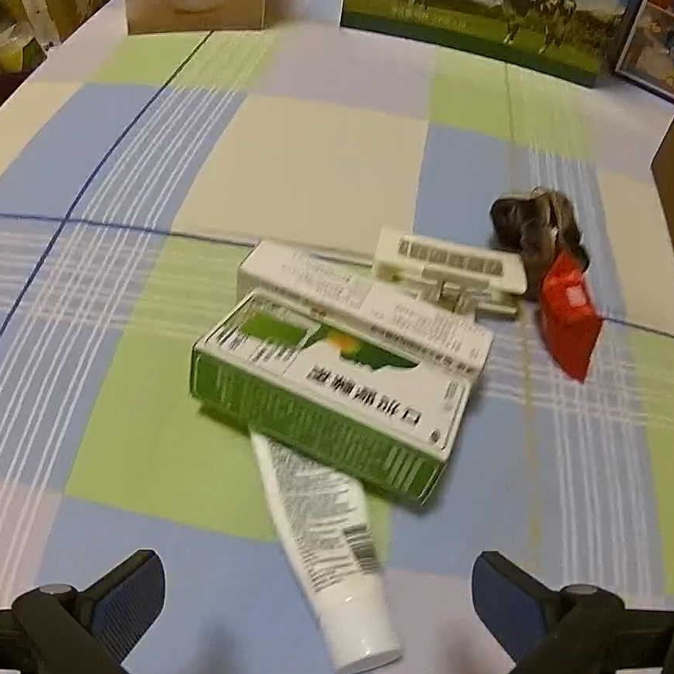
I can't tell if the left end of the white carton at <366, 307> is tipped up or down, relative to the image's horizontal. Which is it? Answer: up
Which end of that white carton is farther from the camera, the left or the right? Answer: the left end
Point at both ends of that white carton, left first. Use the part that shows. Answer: <244, 256> and <485, 362>
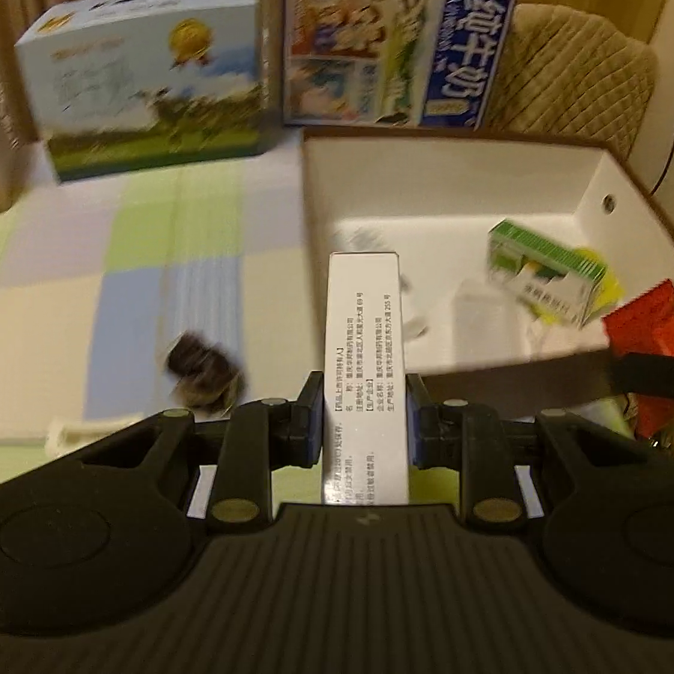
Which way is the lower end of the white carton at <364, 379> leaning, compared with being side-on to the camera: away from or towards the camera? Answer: towards the camera
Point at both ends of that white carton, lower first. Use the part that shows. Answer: <370, 505> and <359, 252>
